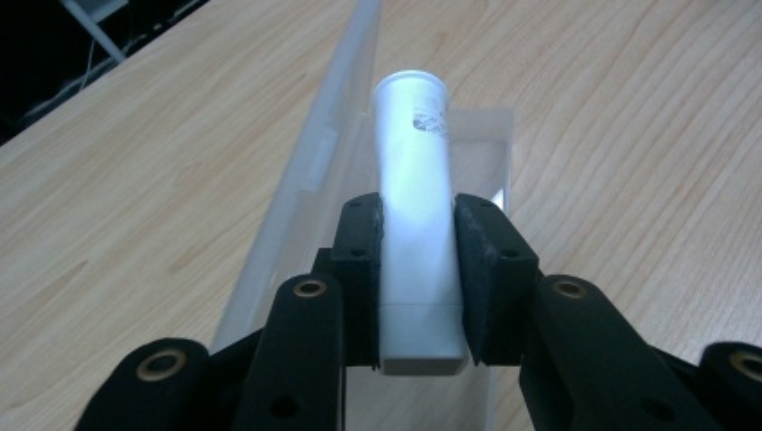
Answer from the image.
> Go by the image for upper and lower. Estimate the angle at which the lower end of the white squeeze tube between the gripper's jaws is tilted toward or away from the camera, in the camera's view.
30 degrees toward.
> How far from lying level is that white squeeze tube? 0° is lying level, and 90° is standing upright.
6 degrees.
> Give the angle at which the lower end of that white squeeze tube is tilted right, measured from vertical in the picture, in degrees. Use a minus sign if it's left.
3
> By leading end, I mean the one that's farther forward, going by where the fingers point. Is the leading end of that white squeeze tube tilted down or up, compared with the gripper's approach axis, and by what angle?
44 degrees up.
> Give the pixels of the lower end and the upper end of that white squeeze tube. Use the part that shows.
(425, 374) and (412, 70)
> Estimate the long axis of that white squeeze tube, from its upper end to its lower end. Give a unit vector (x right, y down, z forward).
(0.00, 0.89, -0.45)
